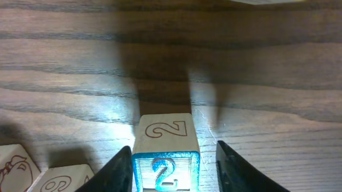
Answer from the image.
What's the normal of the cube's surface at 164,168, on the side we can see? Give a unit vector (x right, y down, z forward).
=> (0.02, 0.34, -0.94)
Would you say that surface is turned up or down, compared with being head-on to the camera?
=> Down
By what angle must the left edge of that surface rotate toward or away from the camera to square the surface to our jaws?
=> Turn it 1° away from the camera
